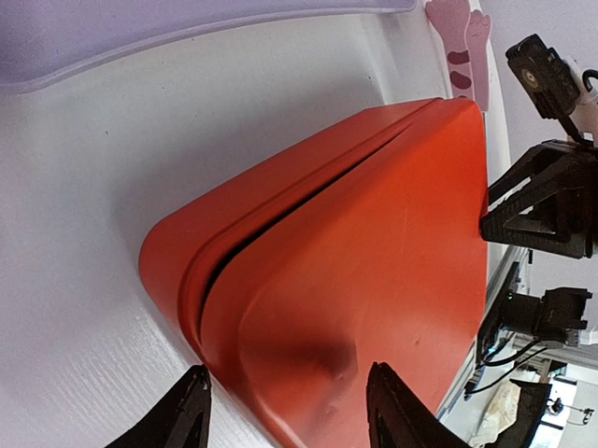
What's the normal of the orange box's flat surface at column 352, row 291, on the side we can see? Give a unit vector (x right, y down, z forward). (0.65, 0.09, -0.75)
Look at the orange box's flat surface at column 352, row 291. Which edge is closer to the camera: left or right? left
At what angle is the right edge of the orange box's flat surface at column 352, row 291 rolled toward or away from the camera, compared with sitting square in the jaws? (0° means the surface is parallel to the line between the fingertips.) away by 39°
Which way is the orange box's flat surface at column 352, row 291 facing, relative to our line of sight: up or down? down
